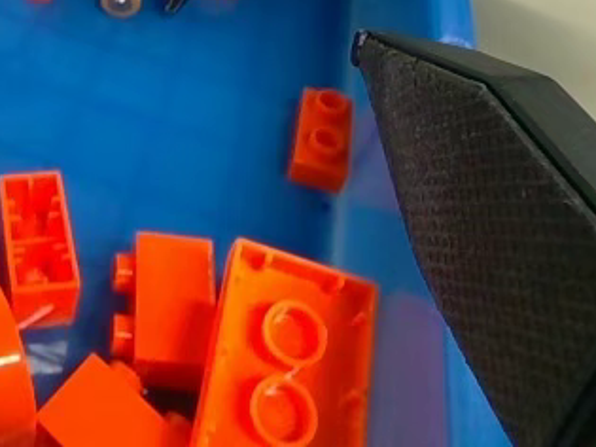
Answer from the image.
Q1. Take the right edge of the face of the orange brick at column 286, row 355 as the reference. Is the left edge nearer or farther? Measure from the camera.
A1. nearer

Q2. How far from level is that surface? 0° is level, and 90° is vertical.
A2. 6°

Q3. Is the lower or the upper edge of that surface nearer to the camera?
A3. the lower edge

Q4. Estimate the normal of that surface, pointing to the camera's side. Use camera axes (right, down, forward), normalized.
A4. (0.27, -0.45, -0.85)

